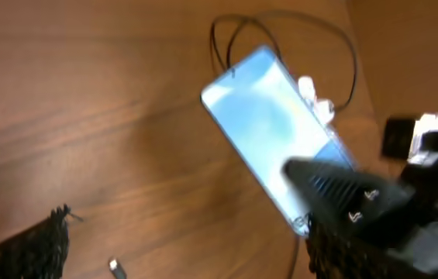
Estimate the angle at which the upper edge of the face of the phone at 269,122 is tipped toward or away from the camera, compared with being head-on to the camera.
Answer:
Toward by 3 deg.
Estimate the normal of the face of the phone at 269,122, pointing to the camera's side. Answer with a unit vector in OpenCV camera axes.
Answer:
(-0.02, 0.11, -0.99)
